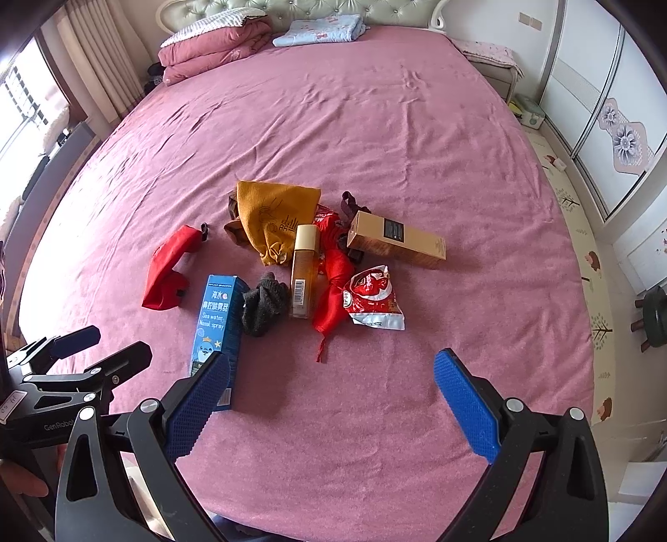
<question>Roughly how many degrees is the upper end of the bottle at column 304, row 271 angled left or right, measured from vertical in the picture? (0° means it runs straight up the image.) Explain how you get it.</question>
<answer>Ends: upper column 307, row 224; lower column 302, row 318
Result: 3° right.</answer>
